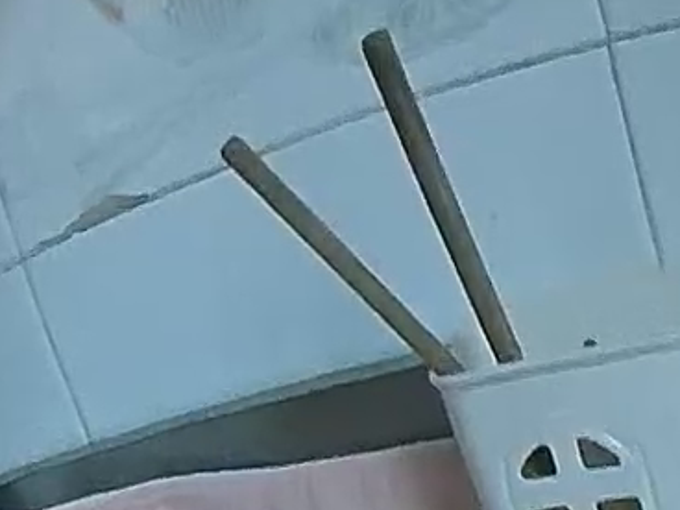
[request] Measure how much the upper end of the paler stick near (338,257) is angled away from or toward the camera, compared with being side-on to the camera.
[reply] Toward the camera by 14 degrees.
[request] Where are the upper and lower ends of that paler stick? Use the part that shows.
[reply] (225,141) and (453,372)
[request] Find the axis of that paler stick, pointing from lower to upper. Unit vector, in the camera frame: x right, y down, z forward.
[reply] (-0.68, -0.69, -0.24)
